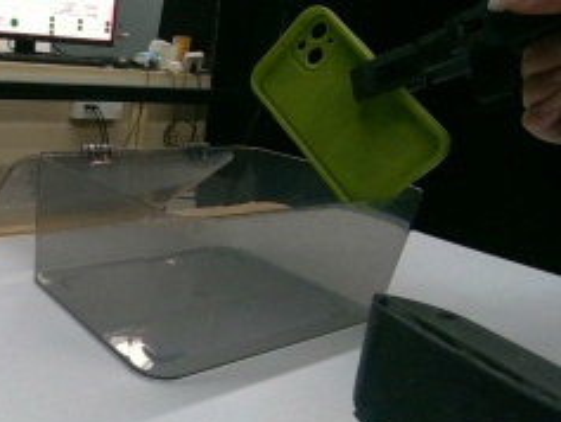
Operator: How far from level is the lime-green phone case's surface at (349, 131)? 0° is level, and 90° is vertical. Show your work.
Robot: Normal (right, down, forward): (-0.52, -0.05, -0.86)
Up: (0.21, -0.95, -0.24)
Result: 82°
